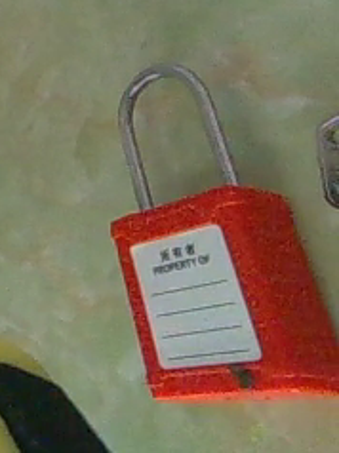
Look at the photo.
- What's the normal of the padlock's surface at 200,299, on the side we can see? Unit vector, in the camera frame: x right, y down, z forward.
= (-0.63, -0.06, -0.78)
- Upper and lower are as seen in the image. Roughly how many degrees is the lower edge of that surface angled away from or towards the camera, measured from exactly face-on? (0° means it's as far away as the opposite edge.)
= 1 degree towards the camera
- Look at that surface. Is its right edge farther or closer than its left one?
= closer
